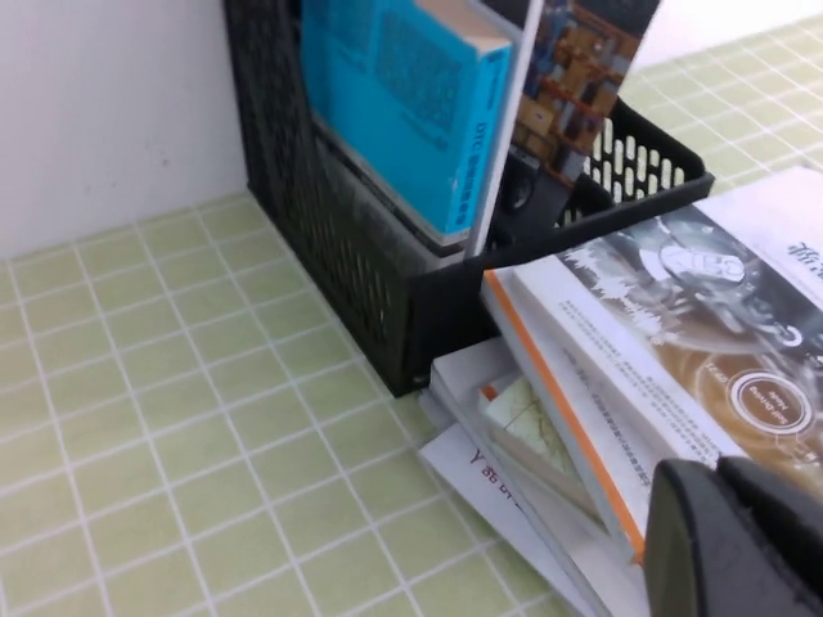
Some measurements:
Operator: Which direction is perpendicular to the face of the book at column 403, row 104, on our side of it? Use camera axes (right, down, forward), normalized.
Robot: (-0.82, 0.31, -0.48)
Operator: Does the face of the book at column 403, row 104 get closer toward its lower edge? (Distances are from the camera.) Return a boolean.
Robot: false
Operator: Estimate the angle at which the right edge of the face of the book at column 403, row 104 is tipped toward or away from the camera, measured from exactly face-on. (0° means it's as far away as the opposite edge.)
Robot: 57° toward the camera
